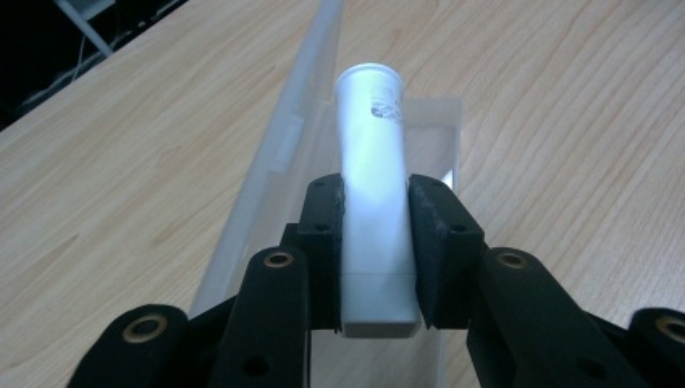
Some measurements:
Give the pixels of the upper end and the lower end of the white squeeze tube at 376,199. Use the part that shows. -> 370,63 and 382,337
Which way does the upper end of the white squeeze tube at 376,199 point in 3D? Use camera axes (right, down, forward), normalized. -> x=0.00, y=-0.89, z=0.45
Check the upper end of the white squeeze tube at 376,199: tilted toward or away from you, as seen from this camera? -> away
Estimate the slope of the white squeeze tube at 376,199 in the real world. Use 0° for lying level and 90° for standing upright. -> 6°
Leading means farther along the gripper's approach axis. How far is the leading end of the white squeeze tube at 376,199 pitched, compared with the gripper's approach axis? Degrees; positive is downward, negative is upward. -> -44
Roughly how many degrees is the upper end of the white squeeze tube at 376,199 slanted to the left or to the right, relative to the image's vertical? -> left by 3°
